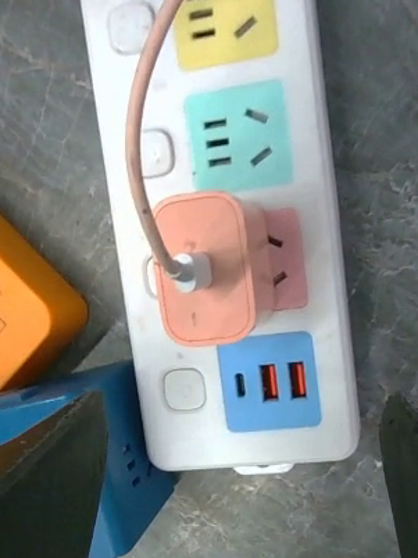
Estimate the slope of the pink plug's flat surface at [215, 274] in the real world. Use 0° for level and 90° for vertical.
1 degree
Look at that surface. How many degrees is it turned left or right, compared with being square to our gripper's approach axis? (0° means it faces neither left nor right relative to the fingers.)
13 degrees left
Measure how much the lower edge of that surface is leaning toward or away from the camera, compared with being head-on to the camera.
2 degrees away
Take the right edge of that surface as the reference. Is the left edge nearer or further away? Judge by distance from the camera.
further away
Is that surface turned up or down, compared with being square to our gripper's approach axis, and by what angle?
43 degrees up
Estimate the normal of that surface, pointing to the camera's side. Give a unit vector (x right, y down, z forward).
[-0.23, 0.04, -0.97]
